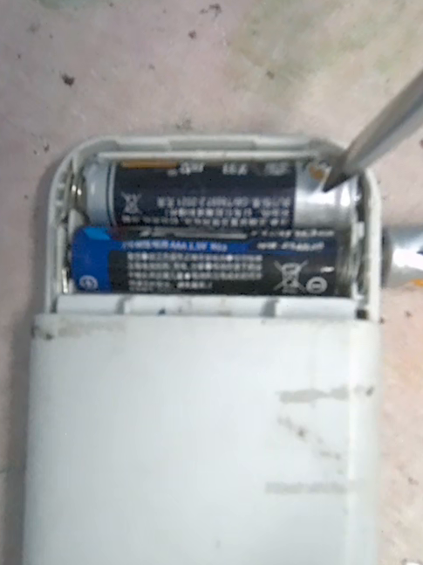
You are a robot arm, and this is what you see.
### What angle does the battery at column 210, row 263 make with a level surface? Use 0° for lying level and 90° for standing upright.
1 degree

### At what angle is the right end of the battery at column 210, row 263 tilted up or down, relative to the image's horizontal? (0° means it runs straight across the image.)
down by 1 degree

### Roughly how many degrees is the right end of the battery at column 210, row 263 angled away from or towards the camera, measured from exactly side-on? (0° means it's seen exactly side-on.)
towards by 2 degrees

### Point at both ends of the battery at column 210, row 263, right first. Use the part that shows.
column 353, row 266 and column 69, row 260

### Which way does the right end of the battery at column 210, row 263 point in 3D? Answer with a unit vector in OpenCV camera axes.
x=1.00, y=0.03, z=-0.03

